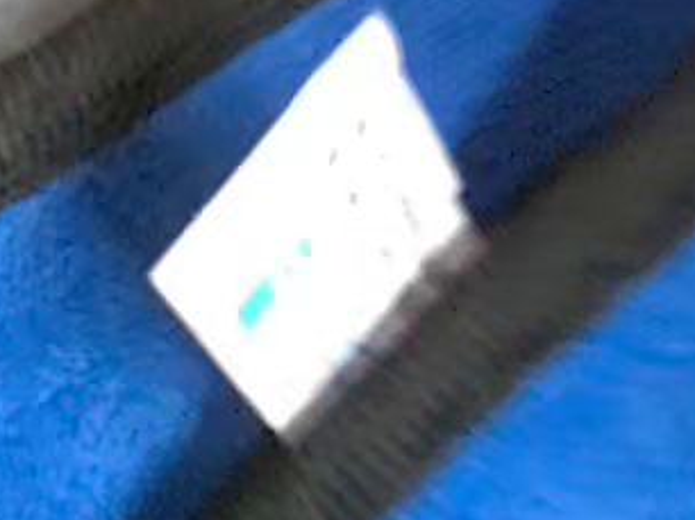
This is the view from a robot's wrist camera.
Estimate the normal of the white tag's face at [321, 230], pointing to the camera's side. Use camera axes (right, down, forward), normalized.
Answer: [0.42, -0.14, -0.90]
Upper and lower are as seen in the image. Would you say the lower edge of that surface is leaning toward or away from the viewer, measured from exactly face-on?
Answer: Toward.
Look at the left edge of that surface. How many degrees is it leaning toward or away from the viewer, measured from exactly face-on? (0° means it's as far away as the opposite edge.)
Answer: 24 deg toward.
